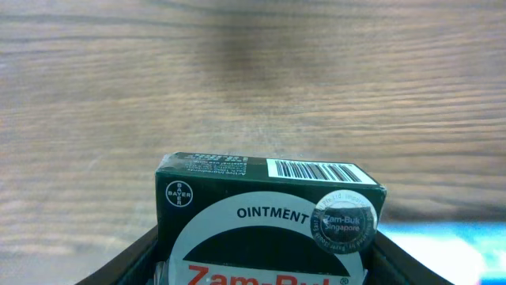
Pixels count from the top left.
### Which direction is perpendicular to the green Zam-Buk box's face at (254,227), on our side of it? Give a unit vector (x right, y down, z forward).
[-0.02, 0.15, -0.99]

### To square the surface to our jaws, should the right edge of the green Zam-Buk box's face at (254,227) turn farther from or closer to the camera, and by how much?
turn it 1 deg farther from the camera

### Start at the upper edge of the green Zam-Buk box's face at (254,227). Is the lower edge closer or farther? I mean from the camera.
farther

